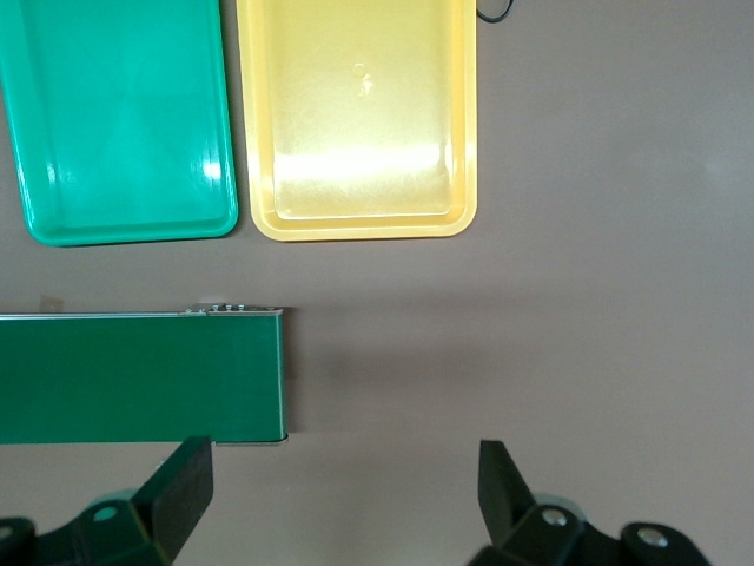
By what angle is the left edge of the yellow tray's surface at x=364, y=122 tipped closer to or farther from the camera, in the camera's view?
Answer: farther by 2 degrees
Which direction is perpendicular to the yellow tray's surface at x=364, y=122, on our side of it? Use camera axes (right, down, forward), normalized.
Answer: (0.00, 0.15, -0.99)
